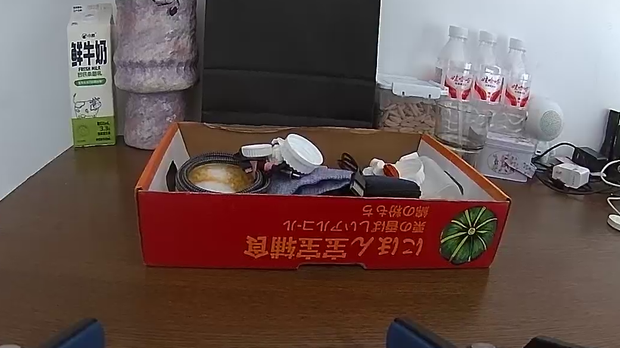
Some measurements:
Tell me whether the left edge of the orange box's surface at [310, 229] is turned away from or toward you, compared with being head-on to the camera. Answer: toward
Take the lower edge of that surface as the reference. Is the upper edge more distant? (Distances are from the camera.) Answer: nope
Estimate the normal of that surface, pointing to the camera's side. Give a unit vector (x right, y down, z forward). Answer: x=0.14, y=0.40, z=-0.91
